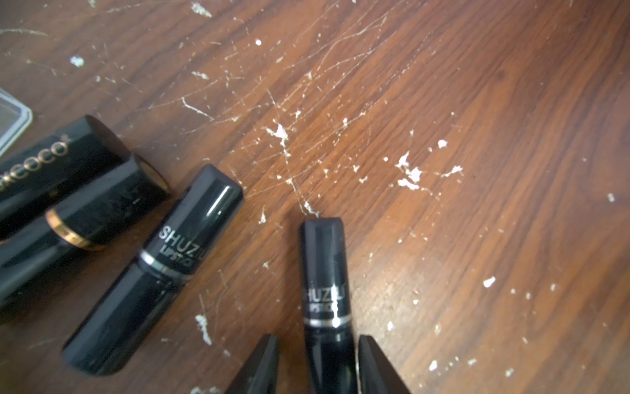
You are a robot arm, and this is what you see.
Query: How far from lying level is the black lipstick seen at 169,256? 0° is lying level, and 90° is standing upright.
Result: 1 degree
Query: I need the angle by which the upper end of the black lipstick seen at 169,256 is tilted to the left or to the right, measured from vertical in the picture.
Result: 38 degrees right
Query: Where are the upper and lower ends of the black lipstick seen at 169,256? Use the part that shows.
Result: 230,178 and 80,370
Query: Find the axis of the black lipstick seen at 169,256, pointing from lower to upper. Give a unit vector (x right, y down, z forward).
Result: [0.59, -0.78, 0.21]
